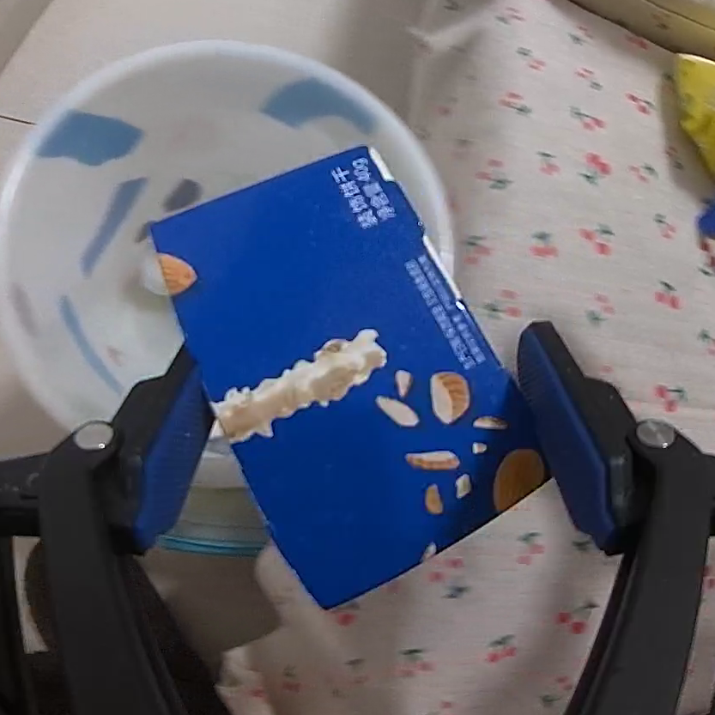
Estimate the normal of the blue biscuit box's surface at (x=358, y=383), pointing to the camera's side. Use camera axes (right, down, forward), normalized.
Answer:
(0.13, -0.18, -0.97)
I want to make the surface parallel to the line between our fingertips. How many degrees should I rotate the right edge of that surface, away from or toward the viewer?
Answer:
Turn it 8° toward the viewer.
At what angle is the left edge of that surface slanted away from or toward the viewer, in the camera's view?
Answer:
8° toward.
